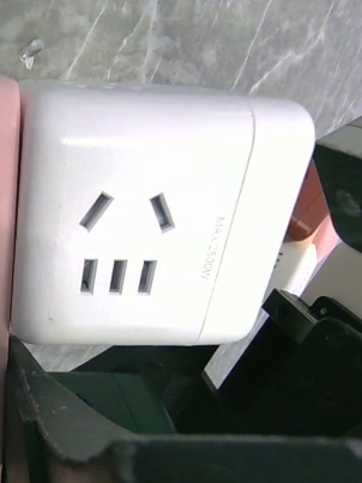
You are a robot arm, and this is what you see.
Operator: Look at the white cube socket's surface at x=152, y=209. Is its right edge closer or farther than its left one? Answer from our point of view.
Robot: Farther
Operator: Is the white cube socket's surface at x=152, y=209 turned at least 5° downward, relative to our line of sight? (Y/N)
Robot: Y
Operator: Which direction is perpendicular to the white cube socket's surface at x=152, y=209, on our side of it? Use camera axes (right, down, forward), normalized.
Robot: (0.36, 0.34, -0.87)
